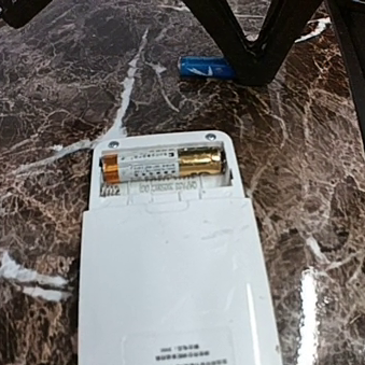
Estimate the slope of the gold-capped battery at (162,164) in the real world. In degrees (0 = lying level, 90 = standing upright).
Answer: 0°
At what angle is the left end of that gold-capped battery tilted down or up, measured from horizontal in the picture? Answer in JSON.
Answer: {"direction": "down", "degrees": 6}
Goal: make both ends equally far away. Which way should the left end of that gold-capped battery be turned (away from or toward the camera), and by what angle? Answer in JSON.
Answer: {"turn": "away", "degrees": 1}
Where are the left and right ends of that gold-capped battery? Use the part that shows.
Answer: (102,171) and (222,159)
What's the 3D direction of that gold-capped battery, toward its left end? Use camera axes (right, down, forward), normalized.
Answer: [-0.99, 0.09, -0.06]
